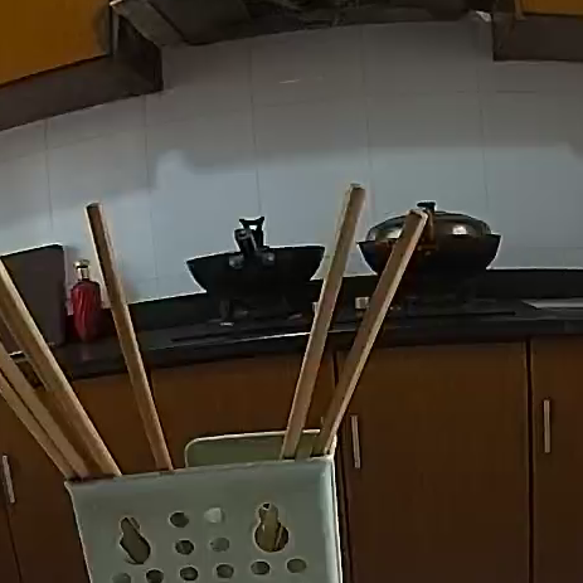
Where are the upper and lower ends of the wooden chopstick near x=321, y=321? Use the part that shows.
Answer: x=359, y=185 and x=287, y=460
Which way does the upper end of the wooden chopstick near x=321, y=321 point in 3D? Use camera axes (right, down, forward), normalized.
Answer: [0.21, -0.92, -0.32]
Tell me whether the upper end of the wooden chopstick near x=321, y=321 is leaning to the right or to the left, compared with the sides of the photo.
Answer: Right
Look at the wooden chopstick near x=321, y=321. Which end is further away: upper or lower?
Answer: Lower
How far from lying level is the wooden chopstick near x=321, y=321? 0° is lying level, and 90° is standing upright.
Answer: 65 degrees
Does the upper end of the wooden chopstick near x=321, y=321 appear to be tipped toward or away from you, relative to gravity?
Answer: Toward
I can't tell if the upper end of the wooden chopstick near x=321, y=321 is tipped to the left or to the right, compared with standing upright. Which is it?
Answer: Right
